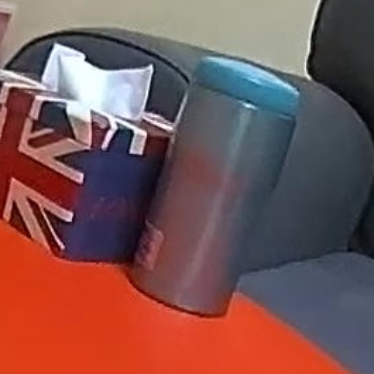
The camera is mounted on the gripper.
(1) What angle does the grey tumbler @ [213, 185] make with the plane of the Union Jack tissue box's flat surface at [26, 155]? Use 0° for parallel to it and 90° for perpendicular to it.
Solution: 1 degree
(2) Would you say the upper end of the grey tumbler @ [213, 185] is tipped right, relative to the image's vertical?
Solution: yes
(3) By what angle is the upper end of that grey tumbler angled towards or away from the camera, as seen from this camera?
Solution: towards the camera by 11 degrees
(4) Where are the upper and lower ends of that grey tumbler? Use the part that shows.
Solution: [257, 66] and [168, 304]
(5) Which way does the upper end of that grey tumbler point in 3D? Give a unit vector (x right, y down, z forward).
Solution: (0.34, -0.92, -0.20)
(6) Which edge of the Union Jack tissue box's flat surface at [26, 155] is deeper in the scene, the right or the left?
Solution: the left edge
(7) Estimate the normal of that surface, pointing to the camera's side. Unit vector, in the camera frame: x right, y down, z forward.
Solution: (-0.70, -0.09, -0.71)
